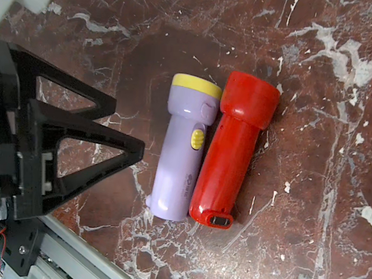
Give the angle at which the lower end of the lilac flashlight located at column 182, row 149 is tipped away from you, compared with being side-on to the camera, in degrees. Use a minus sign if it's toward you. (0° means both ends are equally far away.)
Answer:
4
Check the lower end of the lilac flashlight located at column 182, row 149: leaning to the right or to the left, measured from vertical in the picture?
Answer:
left
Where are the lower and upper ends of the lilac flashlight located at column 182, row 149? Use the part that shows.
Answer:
column 165, row 219 and column 199, row 77
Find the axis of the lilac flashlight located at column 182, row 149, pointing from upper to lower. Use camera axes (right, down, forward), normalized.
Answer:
(-0.26, 0.96, 0.04)
